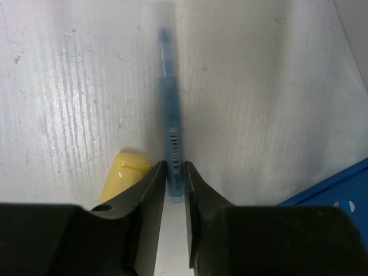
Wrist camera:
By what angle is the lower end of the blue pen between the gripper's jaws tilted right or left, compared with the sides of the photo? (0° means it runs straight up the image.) 5° right
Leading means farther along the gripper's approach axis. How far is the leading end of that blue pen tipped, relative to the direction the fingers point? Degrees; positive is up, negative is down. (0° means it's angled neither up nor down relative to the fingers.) 55
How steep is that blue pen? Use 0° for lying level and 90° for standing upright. 2°
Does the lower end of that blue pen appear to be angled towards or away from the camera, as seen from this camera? away from the camera
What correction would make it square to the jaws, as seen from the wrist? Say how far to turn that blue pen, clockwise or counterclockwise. turn it 5° clockwise
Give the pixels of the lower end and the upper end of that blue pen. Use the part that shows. [178, 202] and [164, 27]
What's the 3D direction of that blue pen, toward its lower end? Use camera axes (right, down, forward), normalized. [0.06, 0.97, 0.25]
